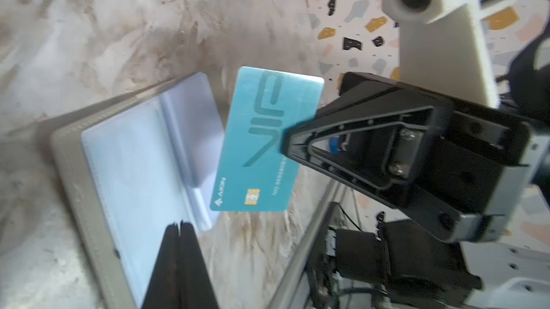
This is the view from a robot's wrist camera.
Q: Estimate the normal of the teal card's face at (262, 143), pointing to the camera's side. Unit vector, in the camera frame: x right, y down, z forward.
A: (0.48, 0.45, -0.75)
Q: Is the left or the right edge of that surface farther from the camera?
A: right
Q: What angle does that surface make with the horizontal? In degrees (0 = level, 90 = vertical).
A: 47 degrees
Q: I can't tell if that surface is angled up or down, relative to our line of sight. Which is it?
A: down
